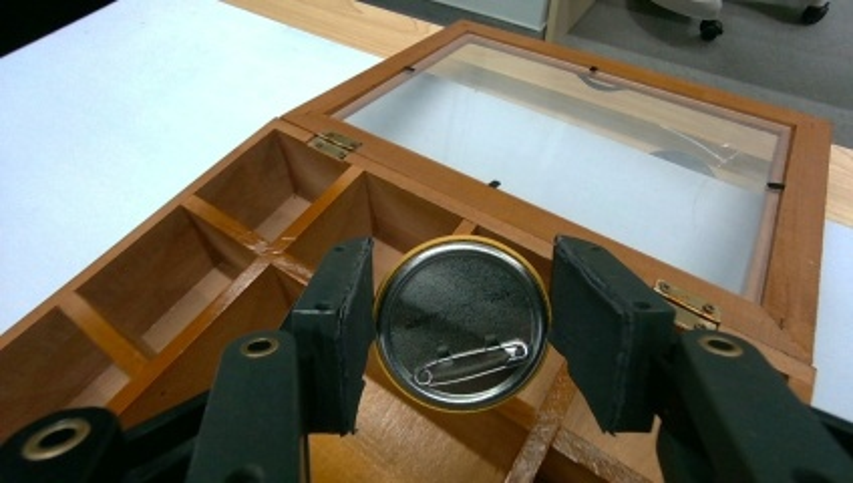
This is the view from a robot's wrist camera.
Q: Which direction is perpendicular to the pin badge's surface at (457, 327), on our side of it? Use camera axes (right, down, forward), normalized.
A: x=-0.05, y=-0.07, z=-1.00
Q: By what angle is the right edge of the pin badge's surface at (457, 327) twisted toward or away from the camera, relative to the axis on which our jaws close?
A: 3 degrees toward
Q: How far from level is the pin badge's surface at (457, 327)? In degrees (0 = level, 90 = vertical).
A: 32 degrees
